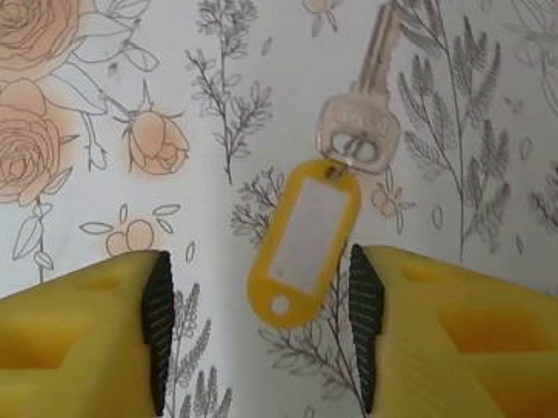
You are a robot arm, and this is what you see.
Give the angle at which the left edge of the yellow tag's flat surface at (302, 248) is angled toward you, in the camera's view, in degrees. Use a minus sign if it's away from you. 12
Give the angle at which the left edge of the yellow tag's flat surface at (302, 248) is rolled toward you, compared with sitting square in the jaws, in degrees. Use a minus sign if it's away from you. 7
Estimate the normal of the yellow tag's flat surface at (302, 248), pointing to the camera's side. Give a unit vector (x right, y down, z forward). (0.16, 0.06, -0.98)
